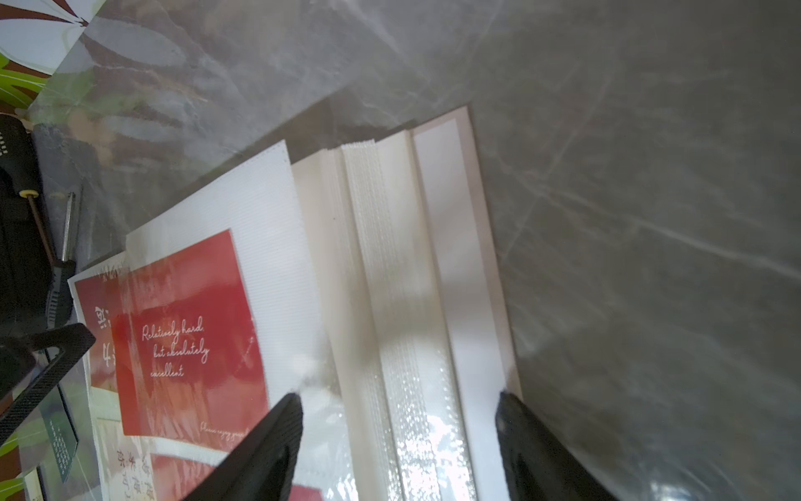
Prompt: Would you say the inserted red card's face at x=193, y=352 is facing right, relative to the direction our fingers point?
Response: no

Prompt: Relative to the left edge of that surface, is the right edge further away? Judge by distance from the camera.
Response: no

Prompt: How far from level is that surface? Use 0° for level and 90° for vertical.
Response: 3°

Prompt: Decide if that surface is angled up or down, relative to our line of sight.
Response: down

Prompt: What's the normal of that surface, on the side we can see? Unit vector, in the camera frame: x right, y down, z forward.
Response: (-0.49, 0.09, -0.87)

